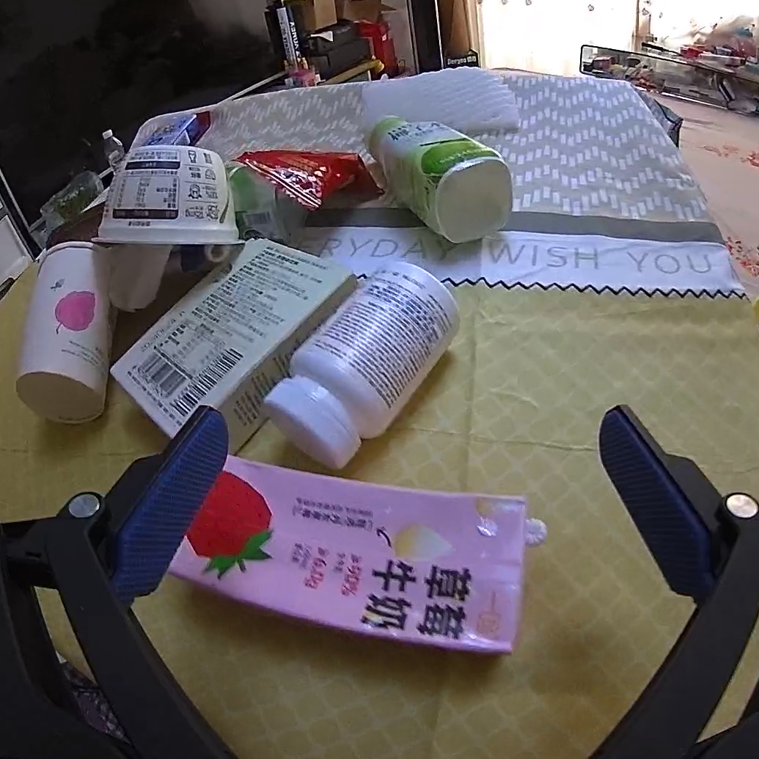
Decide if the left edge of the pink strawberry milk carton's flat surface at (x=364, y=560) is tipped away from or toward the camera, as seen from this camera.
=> Away.
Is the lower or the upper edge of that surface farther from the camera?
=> Upper.
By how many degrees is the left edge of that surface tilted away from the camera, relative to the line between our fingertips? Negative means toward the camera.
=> 6
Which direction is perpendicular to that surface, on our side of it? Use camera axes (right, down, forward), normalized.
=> (-0.16, -0.59, -0.79)
